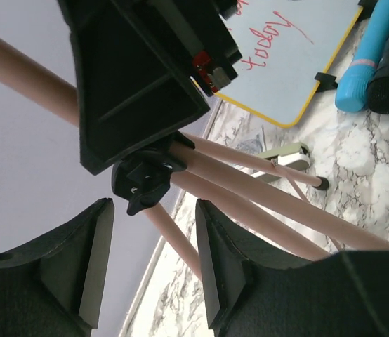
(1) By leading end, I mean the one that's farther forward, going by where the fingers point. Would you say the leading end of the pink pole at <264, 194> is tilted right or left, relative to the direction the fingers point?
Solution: left
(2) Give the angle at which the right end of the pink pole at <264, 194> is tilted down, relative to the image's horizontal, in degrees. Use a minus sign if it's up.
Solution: 25
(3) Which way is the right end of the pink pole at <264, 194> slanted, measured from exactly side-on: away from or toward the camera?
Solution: away from the camera
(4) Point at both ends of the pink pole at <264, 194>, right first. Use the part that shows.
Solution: <386, 252> and <170, 149>
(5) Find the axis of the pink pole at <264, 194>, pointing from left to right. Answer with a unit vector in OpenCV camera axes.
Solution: (0.89, 0.42, 0.18)
